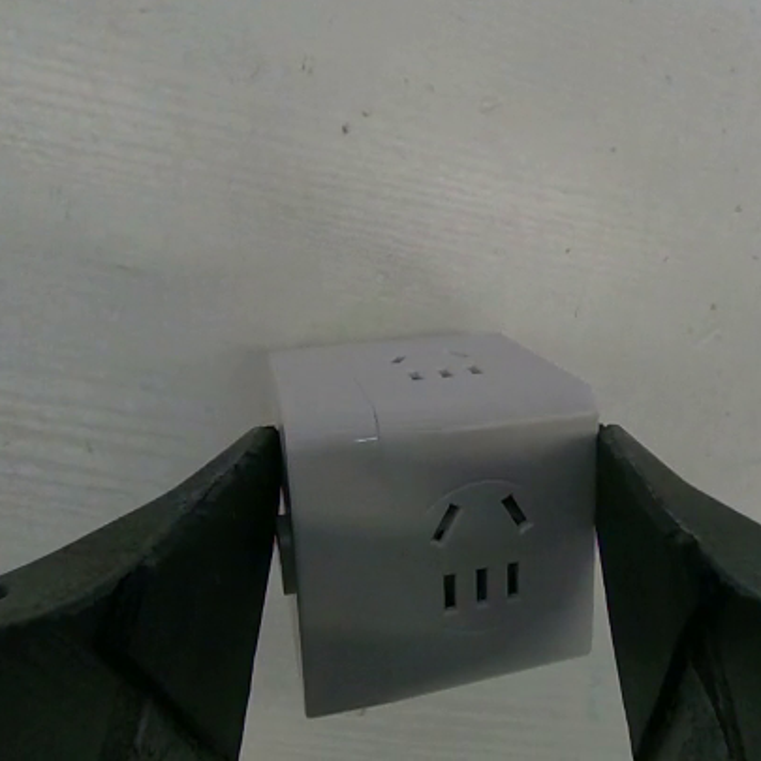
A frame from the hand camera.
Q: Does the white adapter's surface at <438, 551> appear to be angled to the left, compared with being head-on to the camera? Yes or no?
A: no
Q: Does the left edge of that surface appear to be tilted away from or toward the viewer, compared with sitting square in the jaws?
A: toward
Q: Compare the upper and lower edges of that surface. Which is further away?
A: lower
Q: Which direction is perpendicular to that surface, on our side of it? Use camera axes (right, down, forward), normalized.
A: [0.18, 0.26, -0.95]
